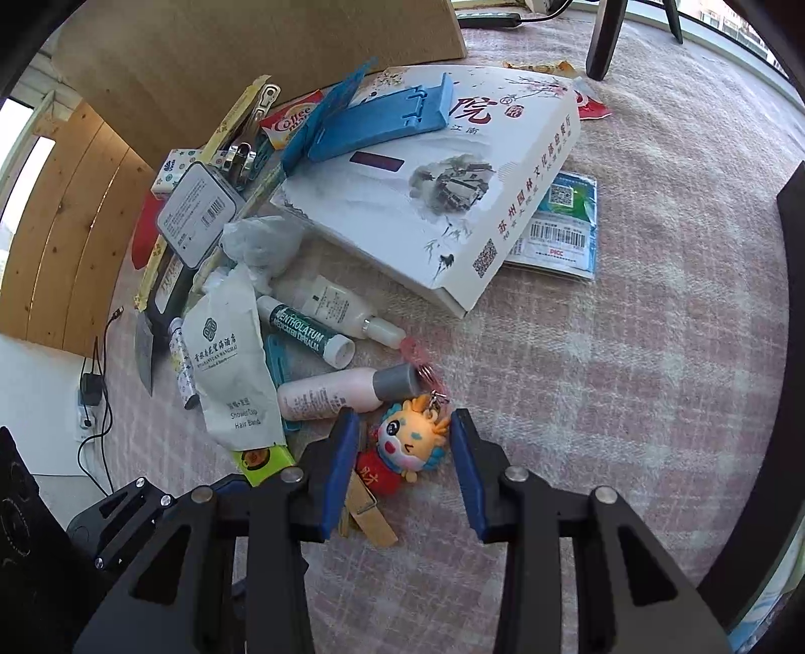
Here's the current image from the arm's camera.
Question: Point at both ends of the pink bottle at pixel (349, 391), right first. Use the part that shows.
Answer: (419, 375) and (279, 406)

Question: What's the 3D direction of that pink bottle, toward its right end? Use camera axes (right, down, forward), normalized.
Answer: x=0.94, y=-0.26, z=-0.20

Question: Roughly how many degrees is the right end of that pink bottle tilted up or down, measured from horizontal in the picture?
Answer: Up by 12°.

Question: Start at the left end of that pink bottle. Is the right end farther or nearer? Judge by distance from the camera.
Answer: Nearer.

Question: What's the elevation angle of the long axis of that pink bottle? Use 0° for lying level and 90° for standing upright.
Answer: 6°.

